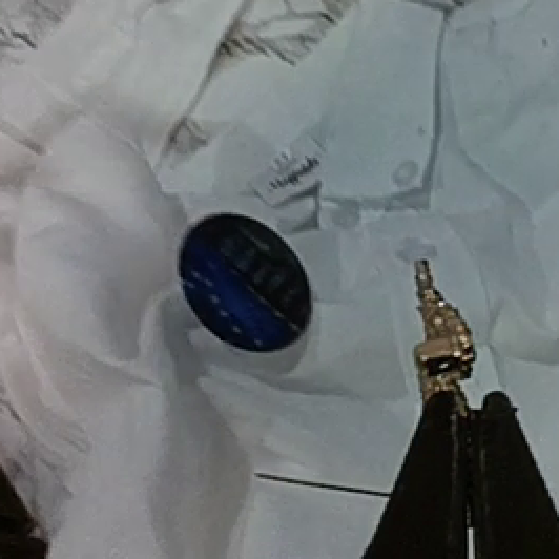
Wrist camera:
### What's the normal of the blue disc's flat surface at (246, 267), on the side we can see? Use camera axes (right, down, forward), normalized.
x=0.53, y=-0.42, z=-0.74

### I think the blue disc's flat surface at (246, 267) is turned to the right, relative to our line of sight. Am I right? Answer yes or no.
Yes

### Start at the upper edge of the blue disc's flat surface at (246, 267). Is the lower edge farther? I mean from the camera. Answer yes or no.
No

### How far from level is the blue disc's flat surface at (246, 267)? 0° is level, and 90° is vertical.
57 degrees

